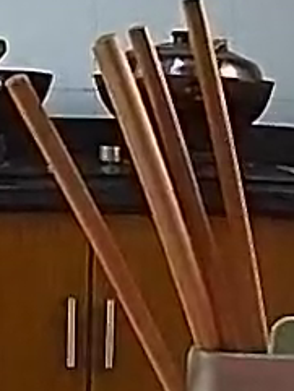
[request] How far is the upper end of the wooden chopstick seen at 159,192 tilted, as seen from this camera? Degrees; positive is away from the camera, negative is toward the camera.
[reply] -21
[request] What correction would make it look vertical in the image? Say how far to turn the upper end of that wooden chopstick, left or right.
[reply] Turn it 19° right
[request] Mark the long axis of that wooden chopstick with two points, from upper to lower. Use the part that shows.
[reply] 101,35 and 212,351
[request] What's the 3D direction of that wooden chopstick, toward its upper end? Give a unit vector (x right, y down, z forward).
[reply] [-0.31, -0.89, -0.35]
